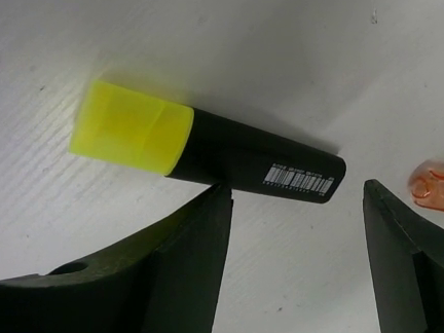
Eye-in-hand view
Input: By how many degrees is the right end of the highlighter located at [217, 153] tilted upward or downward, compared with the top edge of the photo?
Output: Downward by 14 deg.
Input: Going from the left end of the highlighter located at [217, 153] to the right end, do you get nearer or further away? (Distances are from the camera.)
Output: Further away.
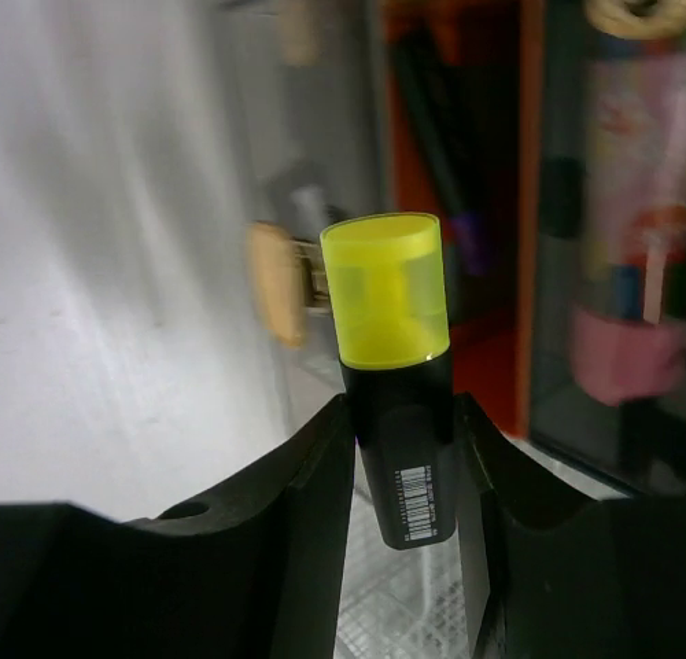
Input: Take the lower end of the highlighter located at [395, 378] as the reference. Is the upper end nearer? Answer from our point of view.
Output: Yes.
